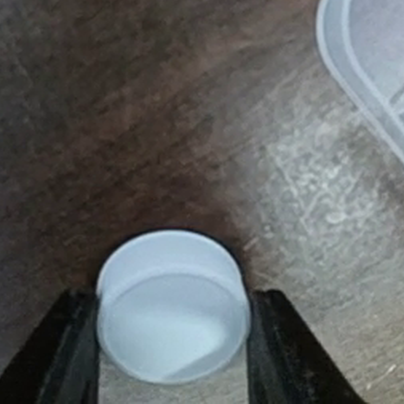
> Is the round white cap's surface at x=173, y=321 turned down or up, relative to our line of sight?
Down
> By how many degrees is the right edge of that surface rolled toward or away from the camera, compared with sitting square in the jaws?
Away from the camera by 4°
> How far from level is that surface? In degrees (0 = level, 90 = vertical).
4°
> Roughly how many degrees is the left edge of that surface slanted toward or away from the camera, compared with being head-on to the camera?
Toward the camera by 4°
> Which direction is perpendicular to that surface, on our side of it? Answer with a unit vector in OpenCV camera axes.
(0.11, 0.36, -0.93)
